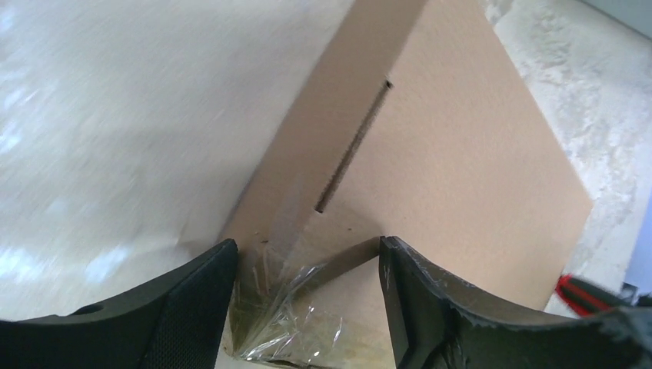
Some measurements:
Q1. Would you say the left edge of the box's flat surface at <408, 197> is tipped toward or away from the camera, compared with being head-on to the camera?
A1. toward

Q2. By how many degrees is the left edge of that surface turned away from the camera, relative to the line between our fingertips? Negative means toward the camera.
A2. -32

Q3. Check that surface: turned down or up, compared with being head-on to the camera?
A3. down

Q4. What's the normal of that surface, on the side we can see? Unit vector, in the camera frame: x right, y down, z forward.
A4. [0.53, 0.18, -0.83]

